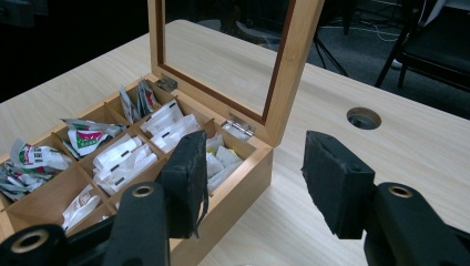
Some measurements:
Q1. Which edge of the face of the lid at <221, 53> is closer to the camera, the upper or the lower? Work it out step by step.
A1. Normal (right, down, forward): (-0.65, 0.34, -0.68)
Result: Upper.

